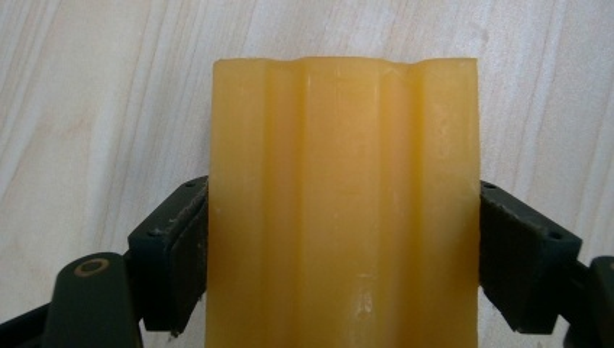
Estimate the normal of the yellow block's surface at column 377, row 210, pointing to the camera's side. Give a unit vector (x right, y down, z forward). (0.04, -0.01, -1.00)
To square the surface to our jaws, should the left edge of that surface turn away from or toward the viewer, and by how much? turn it away from the viewer by 2°
